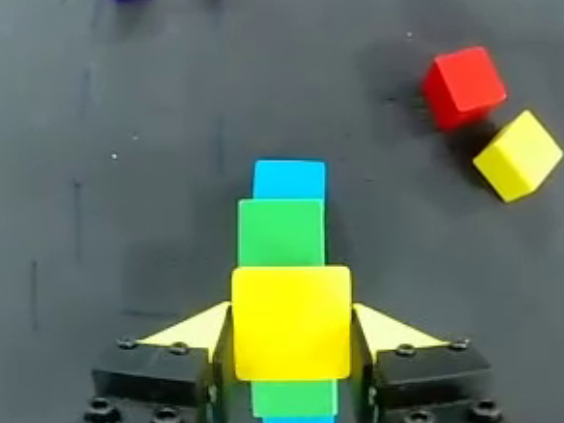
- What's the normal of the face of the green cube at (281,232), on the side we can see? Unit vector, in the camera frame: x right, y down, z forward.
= [-0.03, -0.12, -0.99]
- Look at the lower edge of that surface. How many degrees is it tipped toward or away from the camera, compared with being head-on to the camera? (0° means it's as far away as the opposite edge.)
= toward the camera by 4°
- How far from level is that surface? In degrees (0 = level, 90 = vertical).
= 2°
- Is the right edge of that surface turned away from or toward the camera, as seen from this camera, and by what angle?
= toward the camera by 2°
